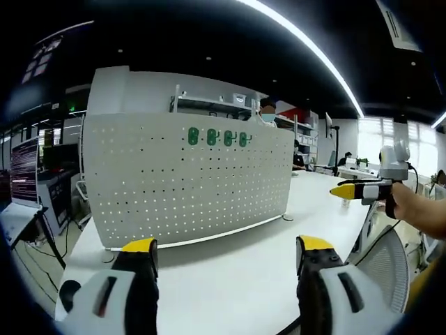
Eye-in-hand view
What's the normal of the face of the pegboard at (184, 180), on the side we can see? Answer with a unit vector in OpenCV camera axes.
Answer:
x=0.46, y=0.15, z=-0.87
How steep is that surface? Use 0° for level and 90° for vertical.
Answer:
89°
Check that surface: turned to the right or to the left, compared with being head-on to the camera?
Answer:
Right
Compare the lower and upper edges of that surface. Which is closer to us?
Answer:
Upper
